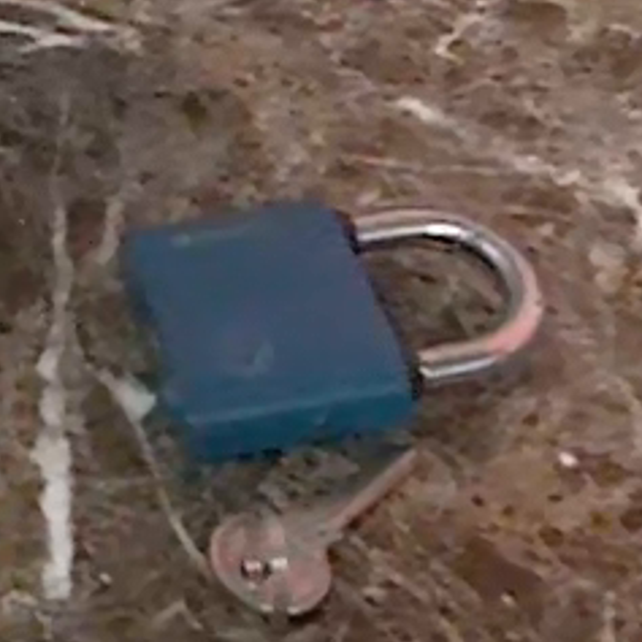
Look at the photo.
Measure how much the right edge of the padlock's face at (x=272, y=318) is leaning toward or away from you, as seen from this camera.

3 deg away

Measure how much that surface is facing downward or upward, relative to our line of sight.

39 deg up

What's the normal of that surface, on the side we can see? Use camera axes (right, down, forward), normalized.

[0.06, -0.63, -0.77]

